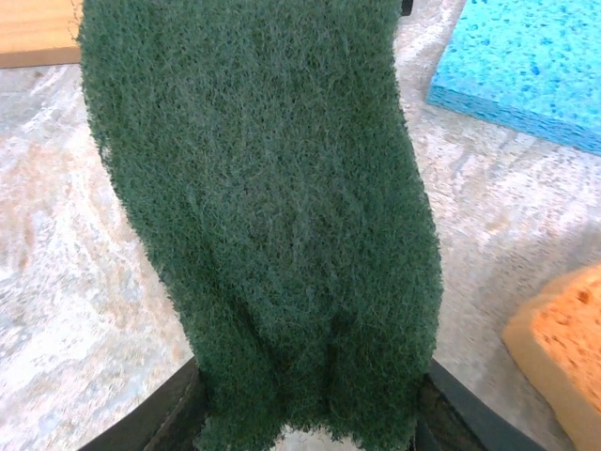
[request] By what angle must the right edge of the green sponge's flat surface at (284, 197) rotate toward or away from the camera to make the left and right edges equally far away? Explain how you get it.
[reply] Normal (right, down, forward): x=-0.07, y=0.12, z=-0.99
Result: turn it away from the camera by 7 degrees
